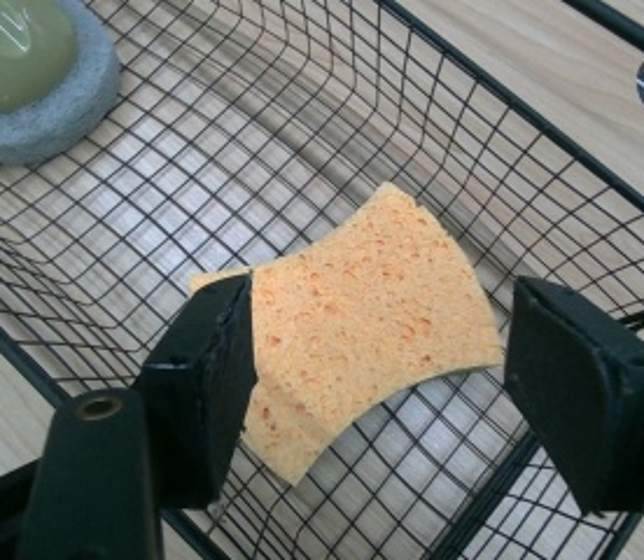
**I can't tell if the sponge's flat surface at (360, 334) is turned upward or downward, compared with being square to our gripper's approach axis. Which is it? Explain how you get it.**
Normal (right, down, forward): (0.03, -0.30, -0.95)
Fingers: (0.02, -0.31, 0.95)
Result: up

